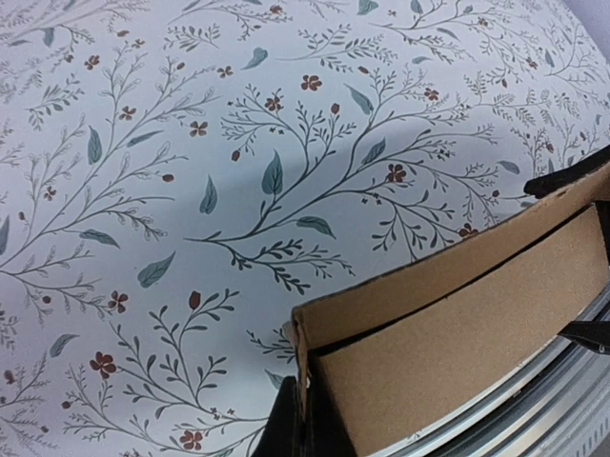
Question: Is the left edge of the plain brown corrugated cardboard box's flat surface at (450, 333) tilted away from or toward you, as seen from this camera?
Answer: toward

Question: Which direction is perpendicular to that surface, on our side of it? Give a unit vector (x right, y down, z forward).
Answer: [0.13, -0.16, -0.98]

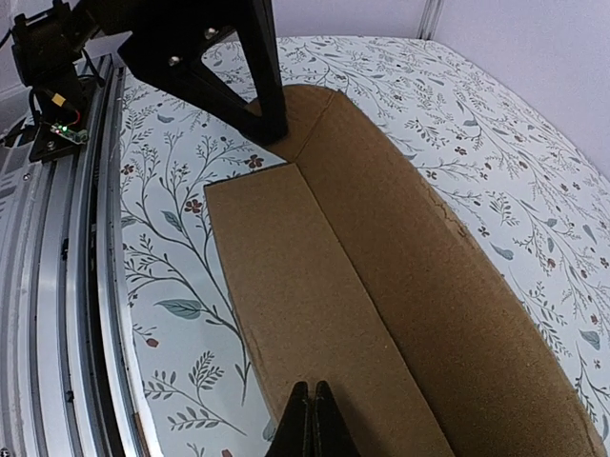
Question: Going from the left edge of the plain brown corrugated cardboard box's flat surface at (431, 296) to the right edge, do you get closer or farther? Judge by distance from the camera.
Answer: closer

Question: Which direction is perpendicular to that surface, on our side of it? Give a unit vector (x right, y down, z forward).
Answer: [-0.78, -0.07, -0.63]

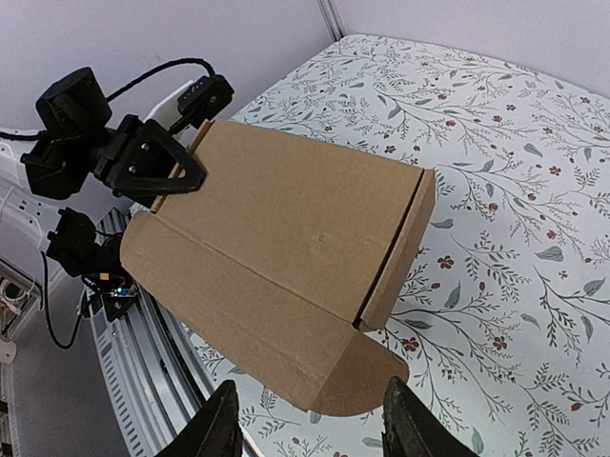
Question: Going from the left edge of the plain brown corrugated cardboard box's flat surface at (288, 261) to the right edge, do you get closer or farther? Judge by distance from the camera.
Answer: closer

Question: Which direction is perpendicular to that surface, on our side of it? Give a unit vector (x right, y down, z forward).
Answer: [-0.33, -0.39, -0.86]

